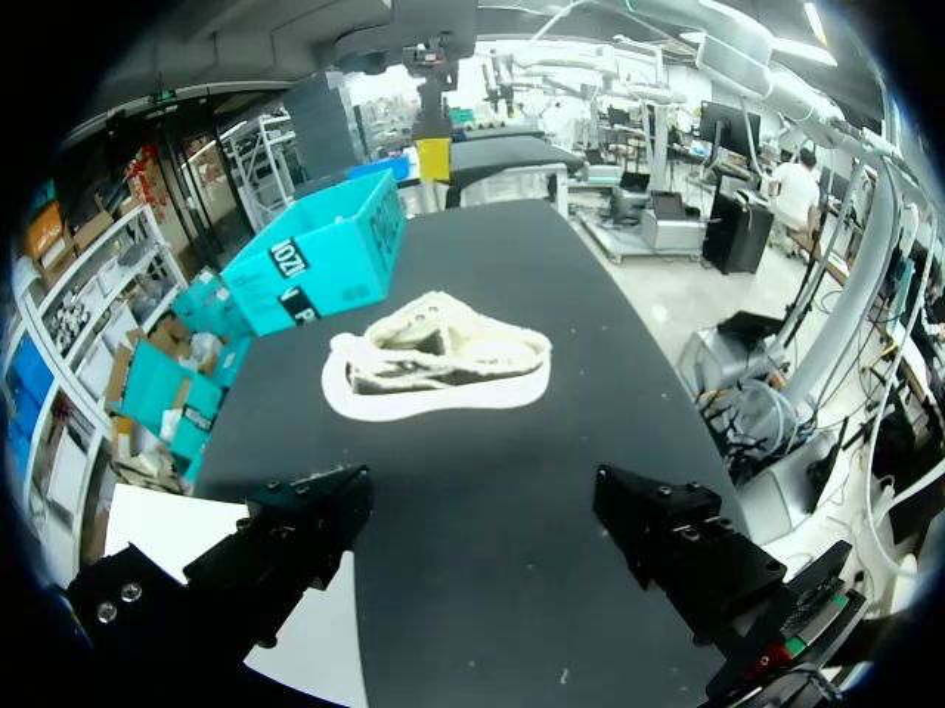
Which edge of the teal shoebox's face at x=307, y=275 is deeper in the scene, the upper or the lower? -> The lower edge.
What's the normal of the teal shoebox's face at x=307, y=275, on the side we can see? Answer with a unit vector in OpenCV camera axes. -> x=0.12, y=0.70, z=-0.71
